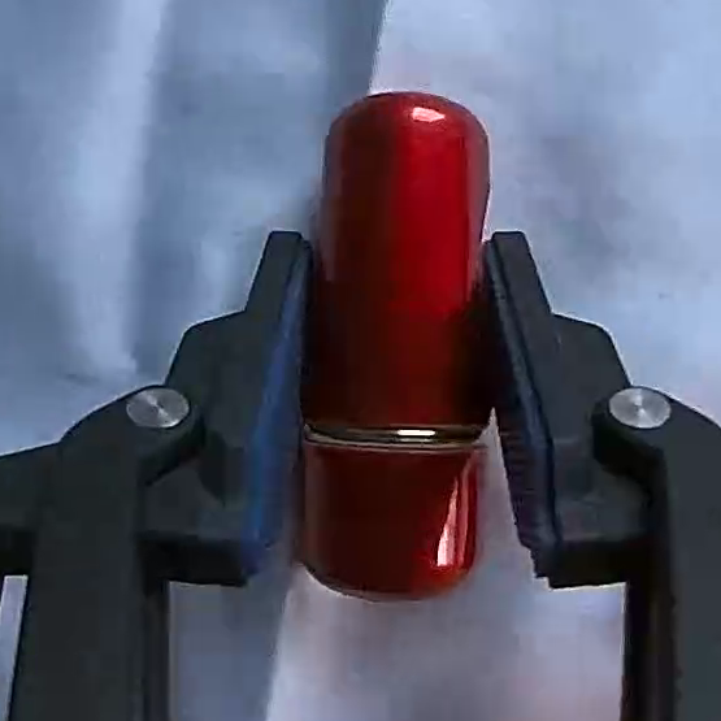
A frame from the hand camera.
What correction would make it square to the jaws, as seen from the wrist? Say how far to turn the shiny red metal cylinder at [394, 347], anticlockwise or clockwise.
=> turn it 4 degrees anticlockwise
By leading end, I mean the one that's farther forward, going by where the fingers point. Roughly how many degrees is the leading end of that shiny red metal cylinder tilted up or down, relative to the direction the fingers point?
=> 50 degrees up
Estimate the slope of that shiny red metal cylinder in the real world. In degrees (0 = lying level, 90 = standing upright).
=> 3 degrees
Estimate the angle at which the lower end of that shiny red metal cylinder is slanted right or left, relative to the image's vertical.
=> 3 degrees left
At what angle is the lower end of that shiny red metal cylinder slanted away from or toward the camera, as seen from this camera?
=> 3 degrees toward
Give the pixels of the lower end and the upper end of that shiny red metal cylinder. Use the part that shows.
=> [378, 597] and [409, 93]
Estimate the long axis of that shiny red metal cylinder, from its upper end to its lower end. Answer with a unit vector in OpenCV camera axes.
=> (-0.07, 1.00, -0.03)
